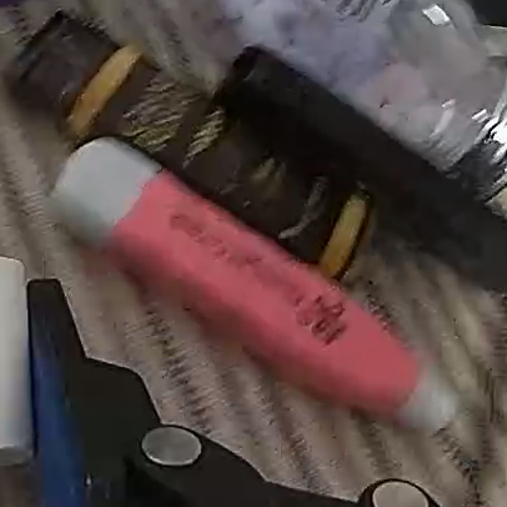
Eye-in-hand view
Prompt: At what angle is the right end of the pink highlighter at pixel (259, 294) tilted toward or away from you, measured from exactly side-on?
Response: 13° away

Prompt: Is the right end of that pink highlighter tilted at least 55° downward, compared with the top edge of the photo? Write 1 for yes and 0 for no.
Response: 0

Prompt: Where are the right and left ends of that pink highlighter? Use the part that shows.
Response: (451, 419) and (63, 169)

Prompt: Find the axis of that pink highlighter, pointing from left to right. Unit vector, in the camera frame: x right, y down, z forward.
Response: x=0.83, y=0.53, z=0.17

